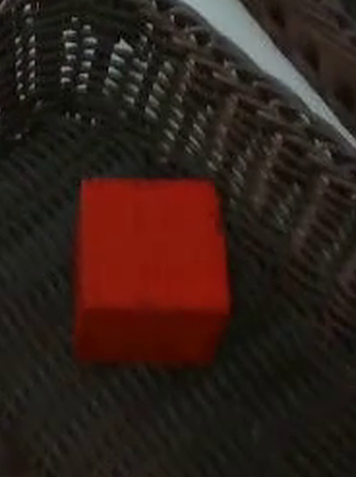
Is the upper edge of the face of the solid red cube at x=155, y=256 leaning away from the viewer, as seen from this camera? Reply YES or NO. YES
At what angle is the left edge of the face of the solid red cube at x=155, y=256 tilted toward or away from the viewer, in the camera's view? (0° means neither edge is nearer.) Toward the viewer by 7 degrees
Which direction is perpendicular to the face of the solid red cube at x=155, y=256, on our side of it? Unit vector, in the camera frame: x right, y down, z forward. x=0.12, y=-0.47, z=-0.87
